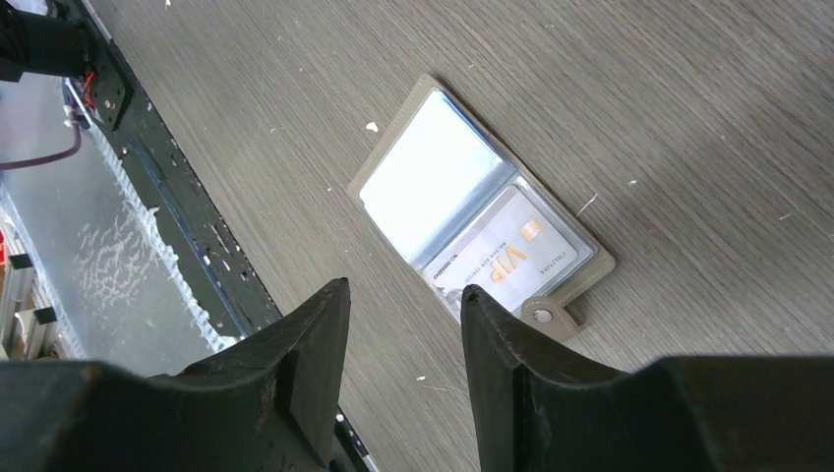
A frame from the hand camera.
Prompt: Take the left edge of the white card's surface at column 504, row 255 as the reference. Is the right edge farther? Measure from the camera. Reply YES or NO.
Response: NO

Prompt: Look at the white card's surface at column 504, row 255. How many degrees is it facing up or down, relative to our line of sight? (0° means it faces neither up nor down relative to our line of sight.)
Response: 12° down

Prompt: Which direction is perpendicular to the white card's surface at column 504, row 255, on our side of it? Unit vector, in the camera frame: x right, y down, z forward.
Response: (-0.56, 0.16, -0.81)

